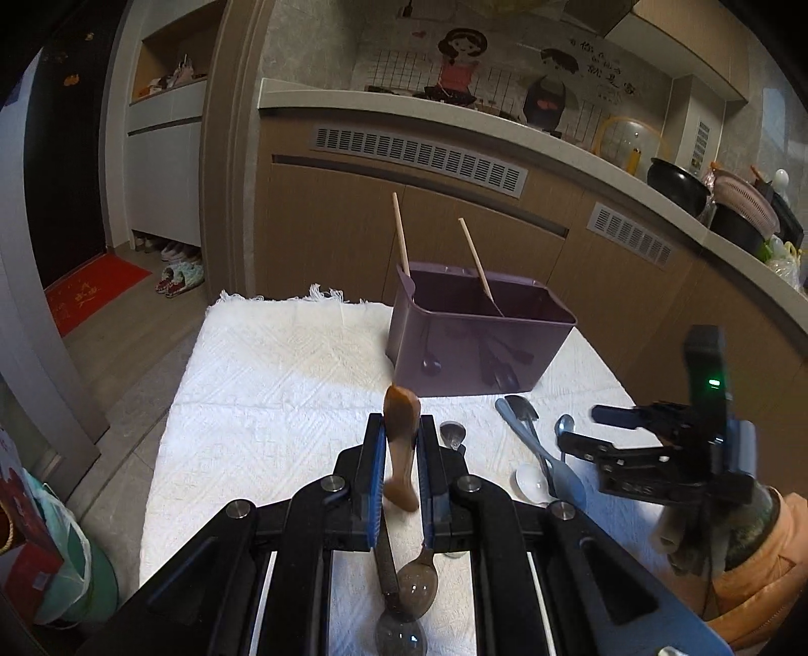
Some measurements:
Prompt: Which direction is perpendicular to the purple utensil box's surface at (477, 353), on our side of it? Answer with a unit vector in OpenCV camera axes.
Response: [0.19, 0.63, -0.76]

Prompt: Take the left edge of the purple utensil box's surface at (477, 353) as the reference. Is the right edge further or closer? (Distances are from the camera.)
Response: further

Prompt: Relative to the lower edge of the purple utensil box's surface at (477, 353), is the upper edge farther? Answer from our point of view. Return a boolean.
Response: false

